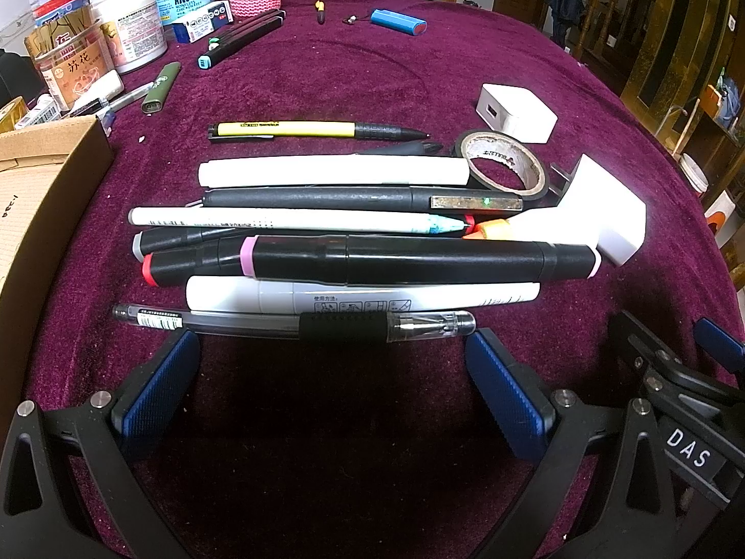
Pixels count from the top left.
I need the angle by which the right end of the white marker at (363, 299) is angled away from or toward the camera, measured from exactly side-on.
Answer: Away from the camera by 6°
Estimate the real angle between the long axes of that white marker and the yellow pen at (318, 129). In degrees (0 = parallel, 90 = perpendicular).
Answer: 2°
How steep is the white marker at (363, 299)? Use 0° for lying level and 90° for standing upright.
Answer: 1°
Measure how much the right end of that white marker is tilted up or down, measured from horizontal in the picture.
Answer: 0°
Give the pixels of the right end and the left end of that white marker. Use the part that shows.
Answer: (540, 291) and (185, 293)
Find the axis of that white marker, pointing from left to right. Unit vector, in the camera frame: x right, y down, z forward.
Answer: [0.99, 0.00, 0.11]
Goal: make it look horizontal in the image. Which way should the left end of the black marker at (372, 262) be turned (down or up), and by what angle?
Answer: Turn it down by 1°
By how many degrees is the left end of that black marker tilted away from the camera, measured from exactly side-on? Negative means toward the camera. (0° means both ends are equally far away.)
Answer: -4
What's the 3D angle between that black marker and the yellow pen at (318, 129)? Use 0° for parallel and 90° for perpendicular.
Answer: 4°
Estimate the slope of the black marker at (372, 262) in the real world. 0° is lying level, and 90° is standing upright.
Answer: 3°
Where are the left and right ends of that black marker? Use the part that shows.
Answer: (143, 252) and (598, 262)
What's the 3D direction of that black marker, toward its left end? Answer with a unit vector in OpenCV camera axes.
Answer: [-1.00, -0.03, -0.05]
